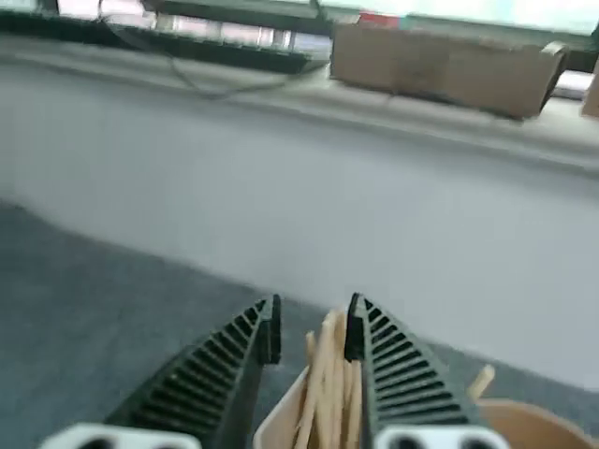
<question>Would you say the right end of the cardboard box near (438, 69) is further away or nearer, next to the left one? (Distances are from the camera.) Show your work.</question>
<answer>Ends: right (555, 93); left (332, 47)
Axis, left to right (right, down, forward): x=0.88, y=0.32, z=-0.34
Result: Nearer</answer>
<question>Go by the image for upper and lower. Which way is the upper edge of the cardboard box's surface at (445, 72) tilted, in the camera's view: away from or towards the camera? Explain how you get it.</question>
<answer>Normal (right, down, forward): x=-0.46, y=0.47, z=-0.76
Result: Towards</answer>
